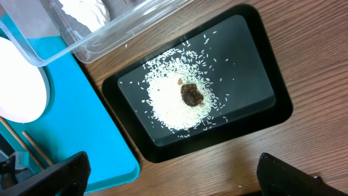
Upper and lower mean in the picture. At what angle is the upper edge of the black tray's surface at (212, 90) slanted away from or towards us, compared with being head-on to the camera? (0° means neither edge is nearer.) Towards by 18 deg.
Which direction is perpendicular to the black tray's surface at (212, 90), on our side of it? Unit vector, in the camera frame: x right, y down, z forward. (-0.17, 0.35, -0.92)
